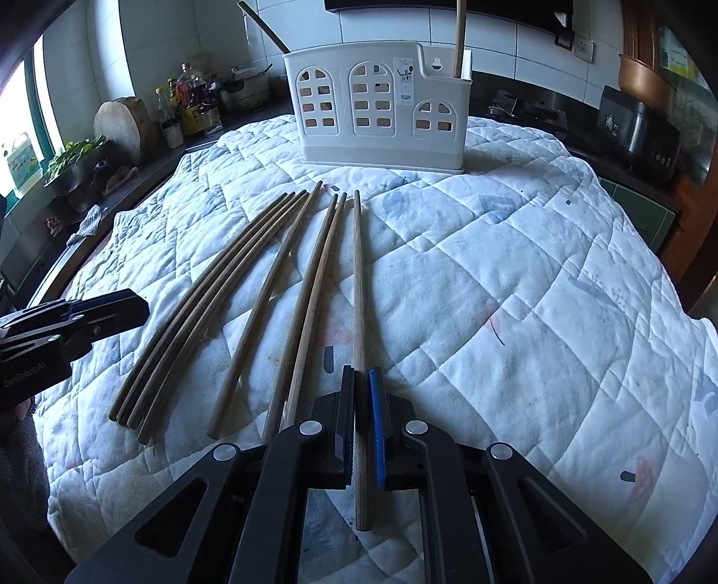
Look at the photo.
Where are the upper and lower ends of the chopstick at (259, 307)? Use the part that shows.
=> (319, 180) and (213, 438)
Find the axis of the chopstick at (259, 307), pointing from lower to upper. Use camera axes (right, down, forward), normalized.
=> [0.13, -0.75, 0.65]
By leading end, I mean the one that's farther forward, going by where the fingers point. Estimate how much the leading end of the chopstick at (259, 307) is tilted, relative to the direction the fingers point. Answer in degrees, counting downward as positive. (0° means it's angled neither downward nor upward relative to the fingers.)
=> -37
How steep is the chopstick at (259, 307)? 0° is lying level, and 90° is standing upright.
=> 0 degrees
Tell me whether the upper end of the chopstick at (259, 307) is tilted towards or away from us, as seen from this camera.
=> away from us
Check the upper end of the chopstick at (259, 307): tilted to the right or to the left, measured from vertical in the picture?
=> to the right
